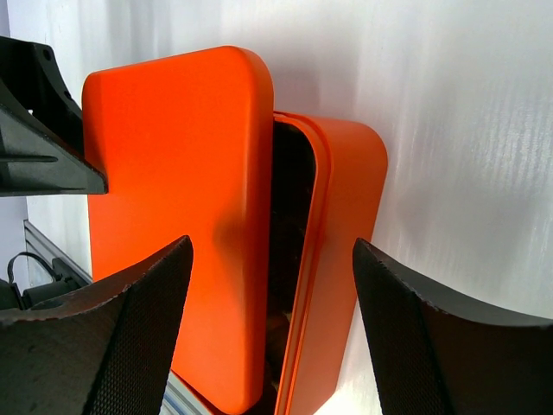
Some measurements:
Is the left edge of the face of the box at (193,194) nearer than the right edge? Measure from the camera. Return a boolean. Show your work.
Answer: Normal (right, down, forward): (-0.66, 0.13, -0.74)
Result: false
